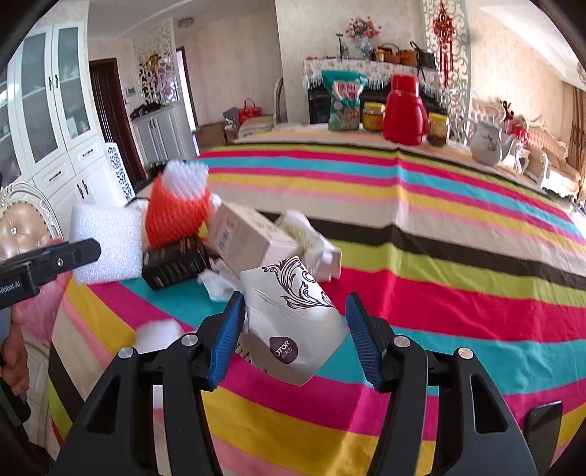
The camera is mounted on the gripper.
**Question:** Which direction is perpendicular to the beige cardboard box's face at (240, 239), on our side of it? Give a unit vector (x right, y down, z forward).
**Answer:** (-0.61, -0.12, -0.78)

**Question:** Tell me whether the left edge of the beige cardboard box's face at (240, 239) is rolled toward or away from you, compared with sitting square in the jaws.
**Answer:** away

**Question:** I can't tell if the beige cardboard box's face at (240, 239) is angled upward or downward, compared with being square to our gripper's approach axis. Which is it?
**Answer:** up

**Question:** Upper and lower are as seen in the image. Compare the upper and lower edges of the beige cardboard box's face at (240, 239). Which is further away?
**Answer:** upper

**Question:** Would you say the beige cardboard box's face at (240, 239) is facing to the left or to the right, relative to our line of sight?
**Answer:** left

